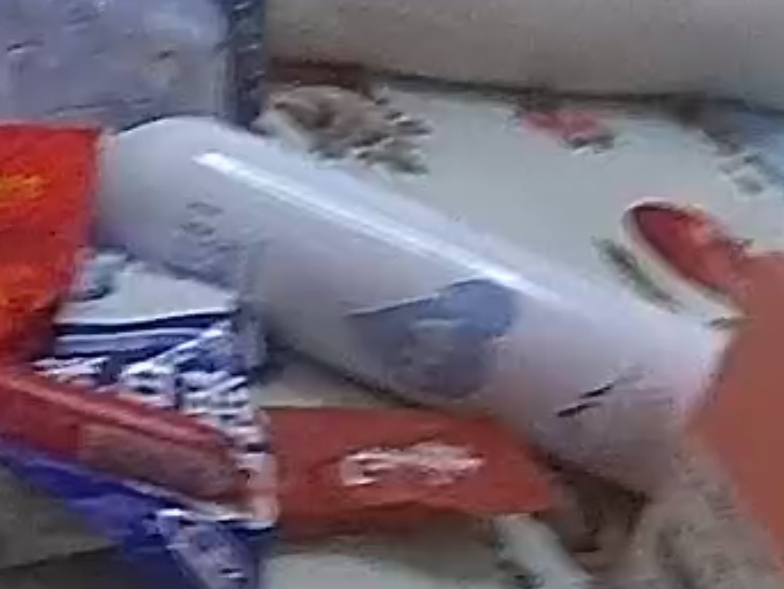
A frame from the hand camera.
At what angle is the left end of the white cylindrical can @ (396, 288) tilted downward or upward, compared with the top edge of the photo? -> 25 degrees up
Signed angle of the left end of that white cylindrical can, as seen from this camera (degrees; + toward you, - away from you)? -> 0
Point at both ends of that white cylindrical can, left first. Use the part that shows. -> (99, 155) and (688, 429)
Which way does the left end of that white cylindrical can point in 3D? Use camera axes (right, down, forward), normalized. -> (-0.91, -0.41, -0.01)
